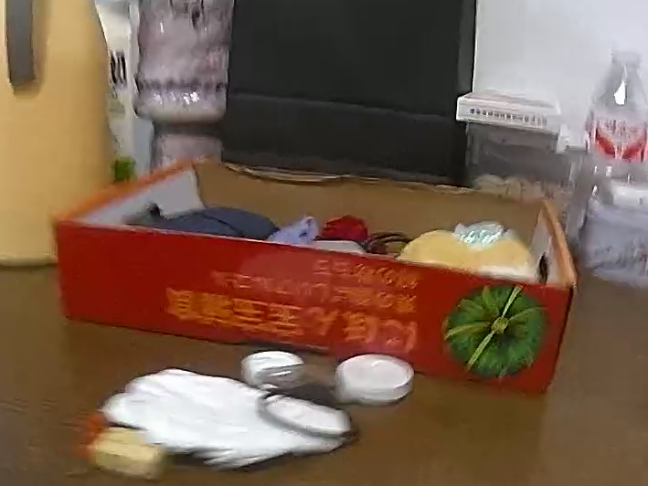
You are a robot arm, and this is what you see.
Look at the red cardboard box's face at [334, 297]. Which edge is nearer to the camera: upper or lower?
upper
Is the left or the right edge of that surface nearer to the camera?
right
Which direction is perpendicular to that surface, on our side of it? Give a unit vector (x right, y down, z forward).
(-0.24, 0.32, -0.92)
